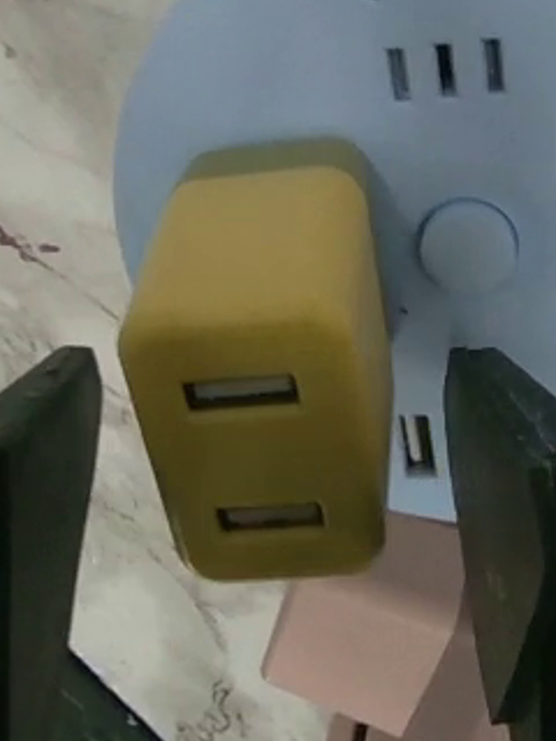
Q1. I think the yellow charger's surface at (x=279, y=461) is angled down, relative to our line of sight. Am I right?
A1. yep

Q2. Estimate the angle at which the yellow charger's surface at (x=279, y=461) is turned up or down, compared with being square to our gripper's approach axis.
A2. up by 23 degrees

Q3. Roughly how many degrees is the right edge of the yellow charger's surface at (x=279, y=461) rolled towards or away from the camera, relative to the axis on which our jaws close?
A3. towards the camera by 4 degrees

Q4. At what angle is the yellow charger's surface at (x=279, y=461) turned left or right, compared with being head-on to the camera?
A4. left by 7 degrees

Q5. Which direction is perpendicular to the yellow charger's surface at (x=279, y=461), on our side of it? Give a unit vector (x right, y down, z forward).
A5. [-0.10, 0.57, -0.82]

